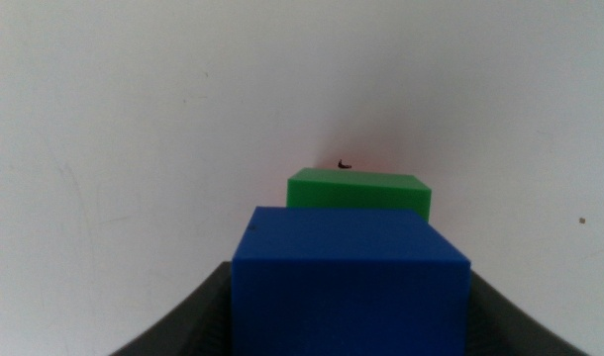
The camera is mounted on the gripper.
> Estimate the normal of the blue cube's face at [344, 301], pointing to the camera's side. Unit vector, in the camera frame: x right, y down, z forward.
(0.00, 0.12, -0.99)
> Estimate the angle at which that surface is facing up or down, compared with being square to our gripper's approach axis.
13 degrees up.
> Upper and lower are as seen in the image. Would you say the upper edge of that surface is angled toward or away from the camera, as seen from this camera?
Toward.
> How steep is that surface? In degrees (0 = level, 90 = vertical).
5 degrees.
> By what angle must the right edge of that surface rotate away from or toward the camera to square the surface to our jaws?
Turn it 2 degrees toward the camera.
